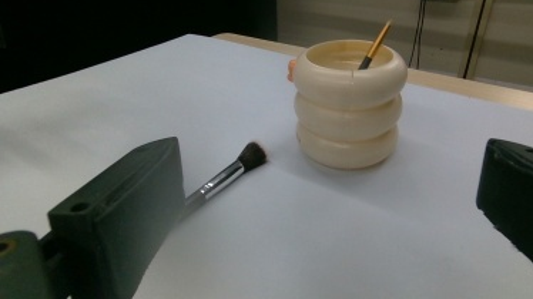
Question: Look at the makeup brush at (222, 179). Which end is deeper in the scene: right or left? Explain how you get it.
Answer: Ends: left (177, 213); right (263, 149)
Axis, right to left (right, down, forward): [-0.68, 0.52, -0.51]
Result: right

